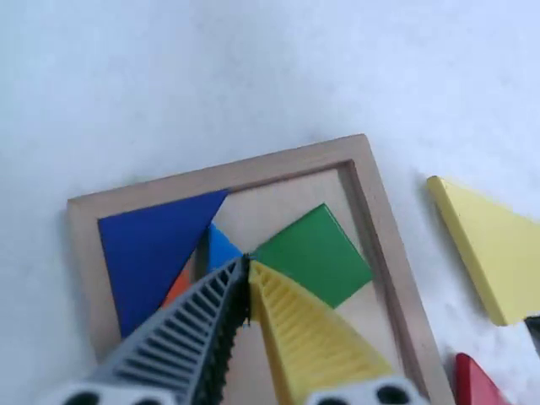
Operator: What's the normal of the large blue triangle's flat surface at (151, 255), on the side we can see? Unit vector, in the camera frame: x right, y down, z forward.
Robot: x=0.15, y=-0.20, z=-0.97
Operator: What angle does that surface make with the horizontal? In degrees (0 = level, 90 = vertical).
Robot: 2 degrees
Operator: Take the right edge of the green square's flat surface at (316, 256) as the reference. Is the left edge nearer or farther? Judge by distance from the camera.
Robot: nearer
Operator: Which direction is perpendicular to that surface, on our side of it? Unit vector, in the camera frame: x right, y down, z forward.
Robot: x=0.16, y=-0.18, z=-0.97
